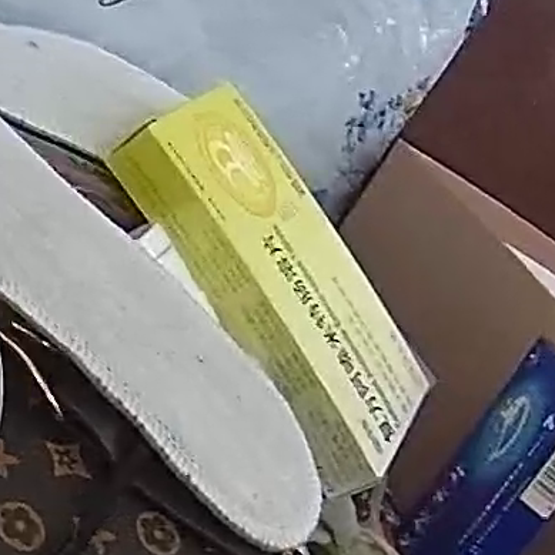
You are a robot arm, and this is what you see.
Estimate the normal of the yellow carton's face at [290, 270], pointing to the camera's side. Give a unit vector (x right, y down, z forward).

x=0.76, y=-0.44, z=-0.48

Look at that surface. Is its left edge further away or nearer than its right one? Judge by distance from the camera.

Nearer

